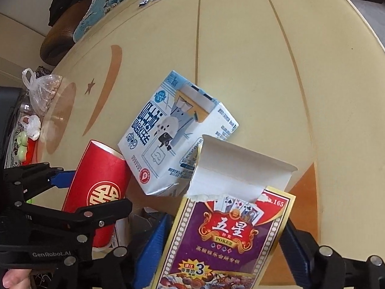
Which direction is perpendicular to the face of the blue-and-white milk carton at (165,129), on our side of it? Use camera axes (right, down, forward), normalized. [-0.52, -0.28, -0.81]
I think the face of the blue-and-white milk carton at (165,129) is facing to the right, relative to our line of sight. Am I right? No
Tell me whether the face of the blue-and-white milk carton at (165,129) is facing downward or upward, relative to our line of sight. Upward
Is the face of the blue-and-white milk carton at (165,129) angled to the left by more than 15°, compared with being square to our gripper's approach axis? Yes
